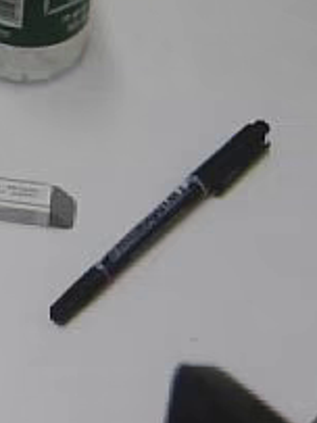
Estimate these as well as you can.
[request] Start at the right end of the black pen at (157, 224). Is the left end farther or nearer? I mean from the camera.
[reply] Nearer
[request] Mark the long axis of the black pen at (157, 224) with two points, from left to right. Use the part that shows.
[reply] (51, 317) and (269, 127)
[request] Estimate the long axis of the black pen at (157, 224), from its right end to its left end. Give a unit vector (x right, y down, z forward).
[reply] (-0.62, 0.56, -0.55)
